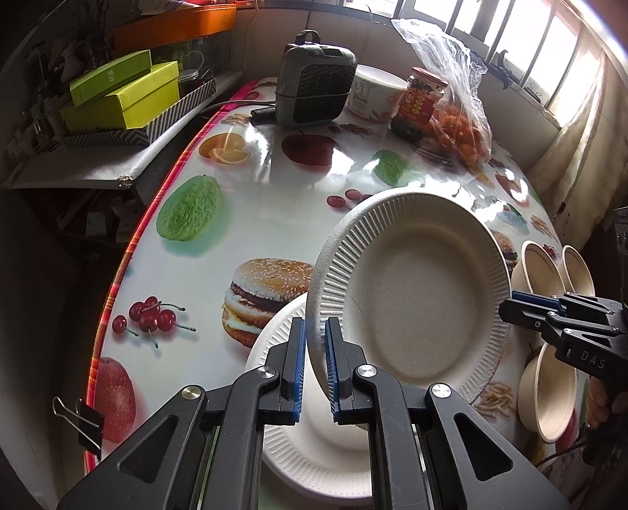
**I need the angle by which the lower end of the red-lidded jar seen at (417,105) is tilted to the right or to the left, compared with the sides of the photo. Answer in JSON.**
{"direction": "left", "degrees": 21}

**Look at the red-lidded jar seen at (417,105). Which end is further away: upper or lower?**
Lower

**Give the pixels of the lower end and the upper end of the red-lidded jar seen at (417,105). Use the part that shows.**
(403,140) and (430,71)

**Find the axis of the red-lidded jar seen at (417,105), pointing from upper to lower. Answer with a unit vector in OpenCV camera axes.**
(-0.12, 0.54, 0.83)

